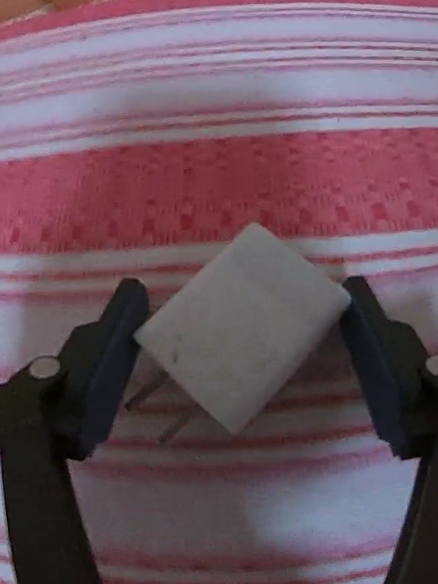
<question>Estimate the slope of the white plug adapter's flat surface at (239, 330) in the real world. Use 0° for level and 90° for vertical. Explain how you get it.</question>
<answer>Normal (right, down, forward): x=-0.09, y=-0.35, z=-0.93
Up: x=-0.08, y=-0.39, z=-0.92
Result: 3 degrees</answer>
